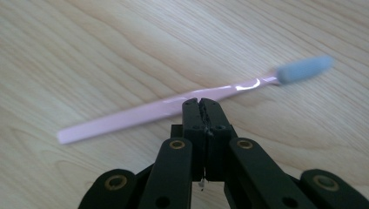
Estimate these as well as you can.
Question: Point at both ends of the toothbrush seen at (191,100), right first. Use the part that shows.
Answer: (333,61) and (57,137)

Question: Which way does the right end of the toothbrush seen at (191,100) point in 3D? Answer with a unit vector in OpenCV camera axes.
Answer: [0.95, -0.26, -0.16]

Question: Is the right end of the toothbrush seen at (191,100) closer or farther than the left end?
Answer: Closer

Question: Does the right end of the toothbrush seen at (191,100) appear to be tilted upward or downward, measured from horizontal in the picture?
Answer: Upward

